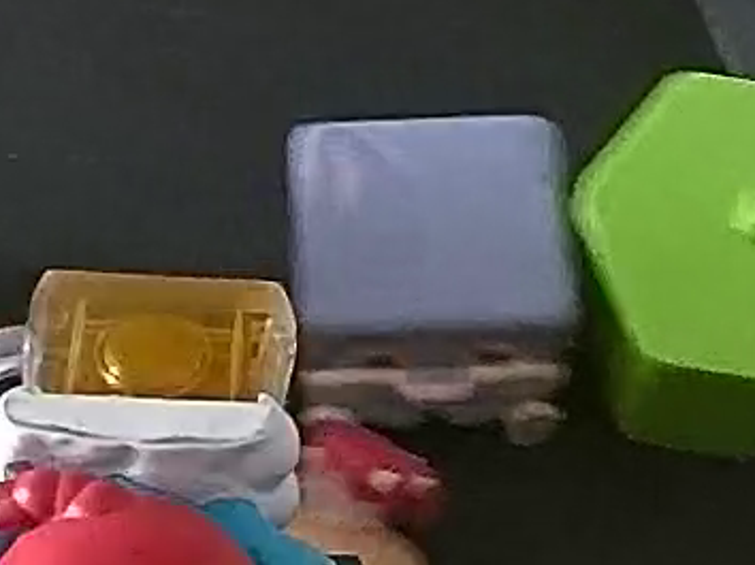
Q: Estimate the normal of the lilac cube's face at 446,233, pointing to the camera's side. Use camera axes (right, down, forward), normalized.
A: x=-0.01, y=-0.39, z=-0.92
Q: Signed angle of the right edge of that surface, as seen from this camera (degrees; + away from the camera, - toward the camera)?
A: 2
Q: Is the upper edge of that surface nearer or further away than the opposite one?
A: further away
